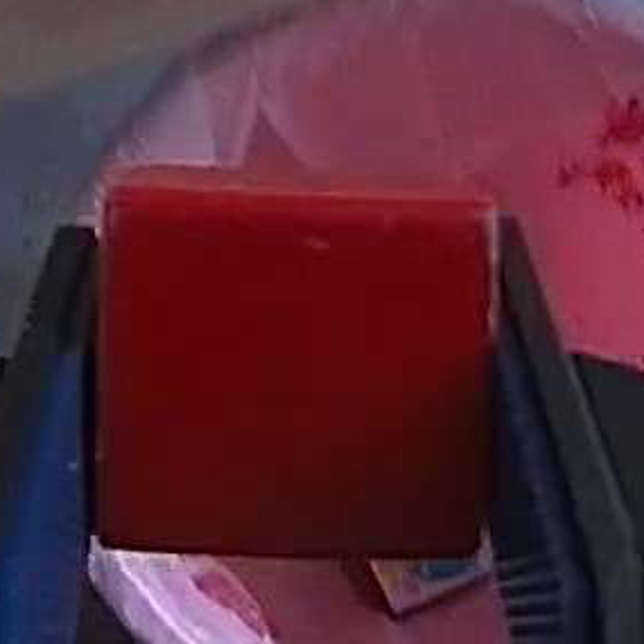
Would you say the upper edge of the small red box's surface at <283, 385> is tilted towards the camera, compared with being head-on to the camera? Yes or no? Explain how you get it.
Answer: Normal (right, down, forward): (0.05, 0.11, -0.99)
Result: yes
